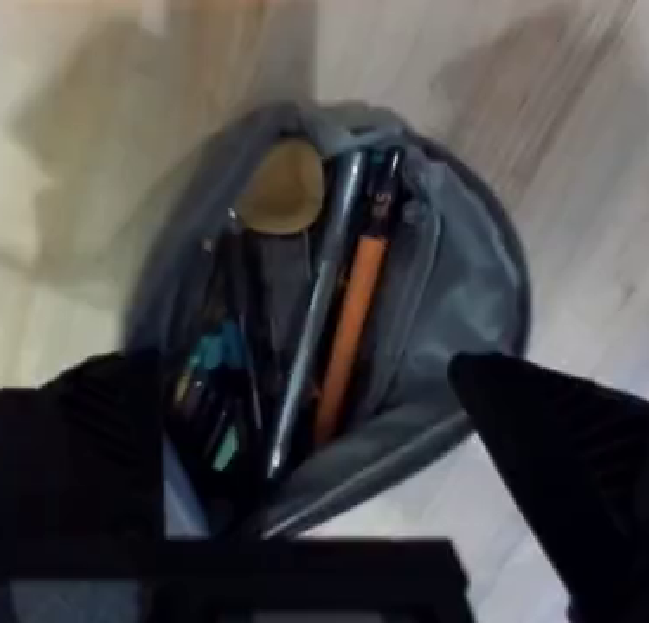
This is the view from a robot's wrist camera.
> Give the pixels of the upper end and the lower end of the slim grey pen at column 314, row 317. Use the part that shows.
column 358, row 150 and column 271, row 478
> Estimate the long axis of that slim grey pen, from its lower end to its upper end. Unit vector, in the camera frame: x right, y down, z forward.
x=0.24, y=-0.94, z=-0.23
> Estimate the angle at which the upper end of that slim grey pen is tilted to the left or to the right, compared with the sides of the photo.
15 deg right
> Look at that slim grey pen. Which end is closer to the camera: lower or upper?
Upper
